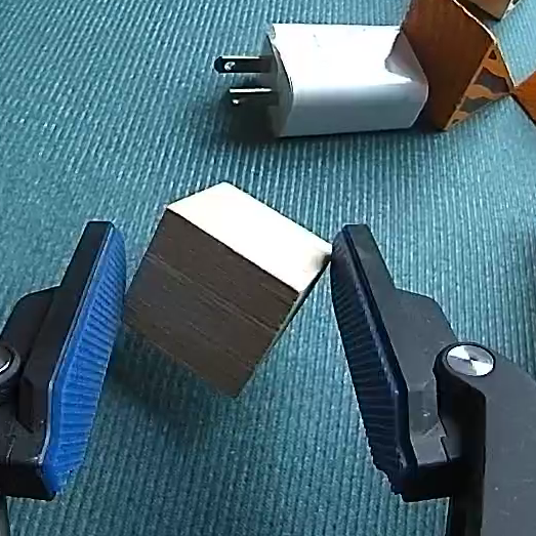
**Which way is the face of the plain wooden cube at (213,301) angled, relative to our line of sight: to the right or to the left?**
To the left

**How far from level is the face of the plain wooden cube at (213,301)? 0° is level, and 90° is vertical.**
66 deg

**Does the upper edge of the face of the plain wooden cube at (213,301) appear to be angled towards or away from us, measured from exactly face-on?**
Towards us

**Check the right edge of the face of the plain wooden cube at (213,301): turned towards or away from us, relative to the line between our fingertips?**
Towards us

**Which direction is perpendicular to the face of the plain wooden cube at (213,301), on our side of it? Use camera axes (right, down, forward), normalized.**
x=-0.41, y=0.45, z=-0.79

